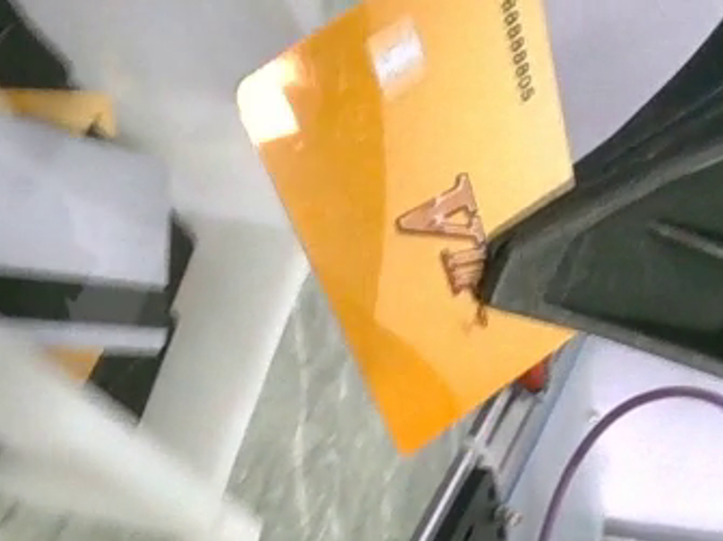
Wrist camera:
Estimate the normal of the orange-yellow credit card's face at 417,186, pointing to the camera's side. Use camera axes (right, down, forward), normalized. [0.43, 0.27, -0.86]
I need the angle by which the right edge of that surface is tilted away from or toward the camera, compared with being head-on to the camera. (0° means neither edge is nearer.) Away by 29 deg.
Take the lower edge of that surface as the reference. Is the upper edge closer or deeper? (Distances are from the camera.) Closer.
